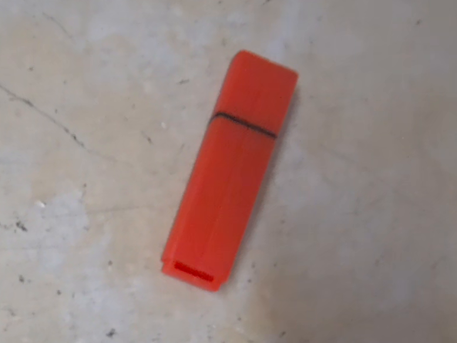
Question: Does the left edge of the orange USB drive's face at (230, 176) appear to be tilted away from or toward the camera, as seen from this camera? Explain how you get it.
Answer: Normal (right, down, forward): x=0.41, y=-0.31, z=-0.86
Result: toward

